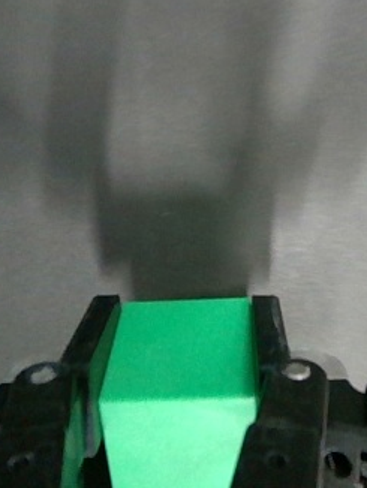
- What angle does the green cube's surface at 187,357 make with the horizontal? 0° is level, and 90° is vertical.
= 89°
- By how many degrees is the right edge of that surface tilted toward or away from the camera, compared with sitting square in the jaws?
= 3° toward the camera
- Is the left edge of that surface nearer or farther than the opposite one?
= Farther
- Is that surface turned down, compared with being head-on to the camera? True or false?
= False
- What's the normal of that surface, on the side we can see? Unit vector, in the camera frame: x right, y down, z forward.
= x=-0.11, y=-0.84, z=-0.53
